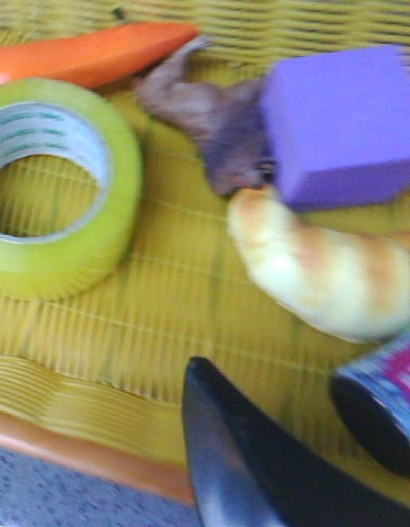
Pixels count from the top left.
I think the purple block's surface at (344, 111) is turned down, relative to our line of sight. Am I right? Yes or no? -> No
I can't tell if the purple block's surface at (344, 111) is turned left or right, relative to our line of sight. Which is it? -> Right
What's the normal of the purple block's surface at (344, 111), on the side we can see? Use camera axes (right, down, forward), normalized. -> (0.08, -0.30, -0.95)
